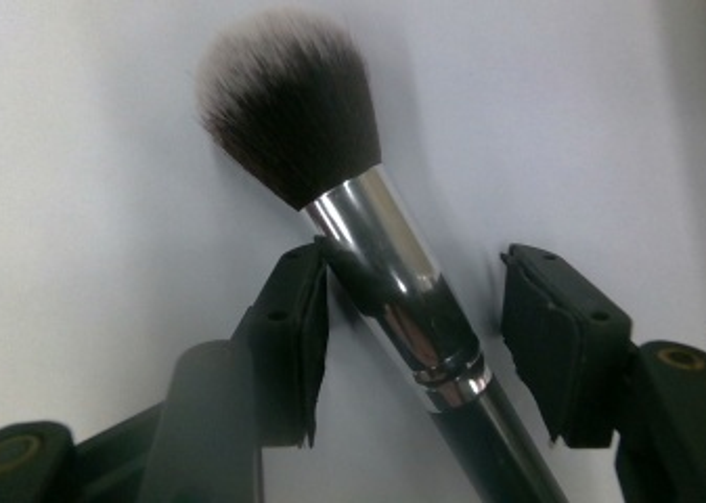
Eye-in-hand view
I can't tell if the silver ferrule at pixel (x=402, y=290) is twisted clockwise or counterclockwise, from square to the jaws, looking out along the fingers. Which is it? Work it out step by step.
Ends: upper (x=337, y=185); lower (x=470, y=401)
Axis, lower to upper (right, down, forward): x=-0.53, y=-0.85, z=-0.08
Fingers: x=0.04, y=-0.30, z=0.95
Result: Counterclockwise.
